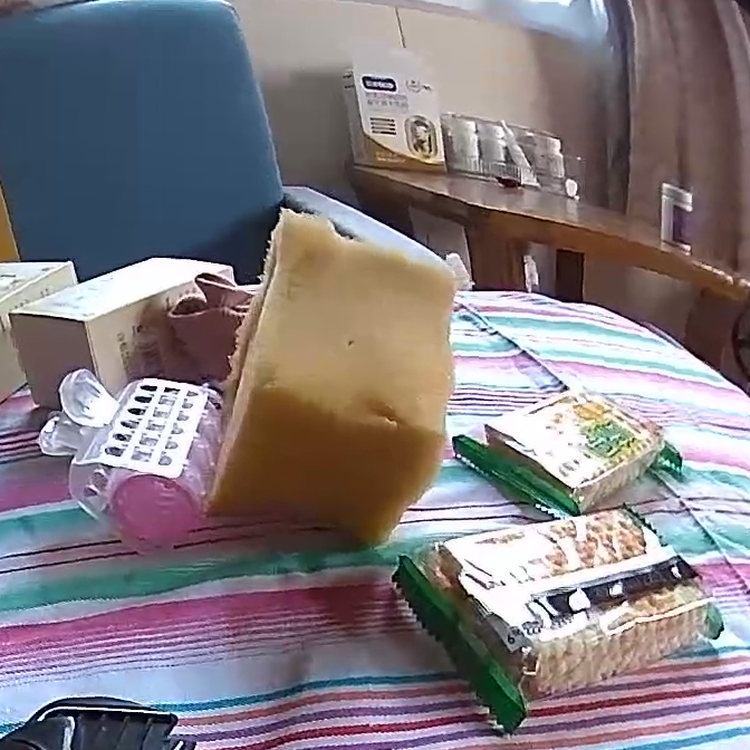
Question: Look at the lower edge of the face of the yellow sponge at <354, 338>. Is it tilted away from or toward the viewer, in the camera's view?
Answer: toward

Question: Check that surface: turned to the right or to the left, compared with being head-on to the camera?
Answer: right

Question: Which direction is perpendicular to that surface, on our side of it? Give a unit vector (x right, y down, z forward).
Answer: x=0.30, y=-0.61, z=-0.73

